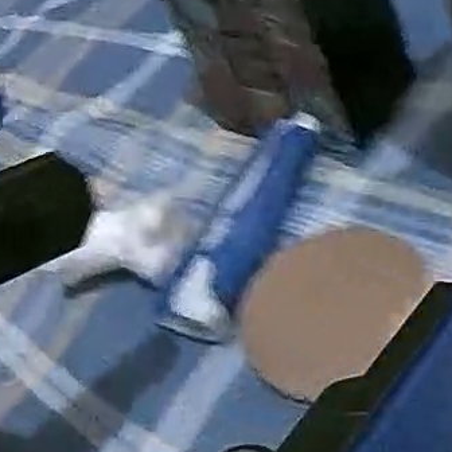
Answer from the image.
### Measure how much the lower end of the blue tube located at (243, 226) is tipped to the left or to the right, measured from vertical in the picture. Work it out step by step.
Ends: lower (184, 340); upper (309, 115)
Result: left by 29 degrees

